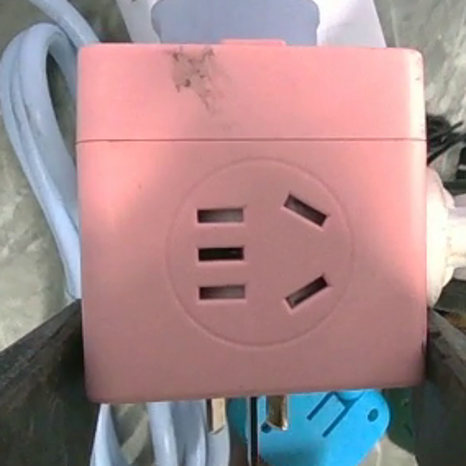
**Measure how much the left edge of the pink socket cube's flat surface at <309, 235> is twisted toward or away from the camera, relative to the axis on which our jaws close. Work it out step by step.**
Normal (right, down, forward): (0.01, 0.06, -1.00)
Line between the fingertips: (1.00, 0.01, -0.08)
Result: toward by 5 degrees

